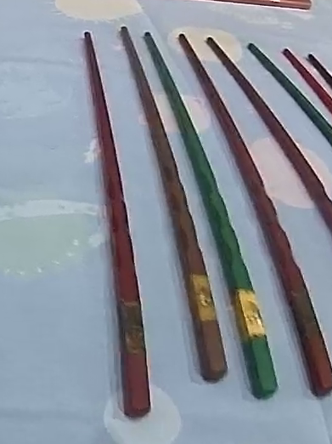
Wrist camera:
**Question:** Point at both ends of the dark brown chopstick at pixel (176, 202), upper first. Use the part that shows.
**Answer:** (122, 27) and (214, 381)

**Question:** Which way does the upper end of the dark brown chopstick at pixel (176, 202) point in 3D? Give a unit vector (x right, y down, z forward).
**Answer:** x=-0.16, y=-0.73, z=0.67

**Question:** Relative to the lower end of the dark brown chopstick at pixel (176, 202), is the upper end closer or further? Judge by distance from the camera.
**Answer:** Further

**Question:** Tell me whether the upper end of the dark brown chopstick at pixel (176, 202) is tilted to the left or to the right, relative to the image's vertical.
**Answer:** Left

